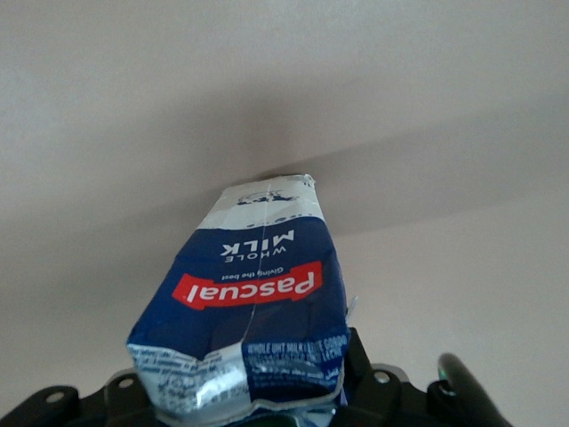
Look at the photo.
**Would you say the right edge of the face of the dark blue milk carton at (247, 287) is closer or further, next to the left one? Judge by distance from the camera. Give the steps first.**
Normal (right, down, forward): (-0.12, -0.93, -0.34)
Result: Closer

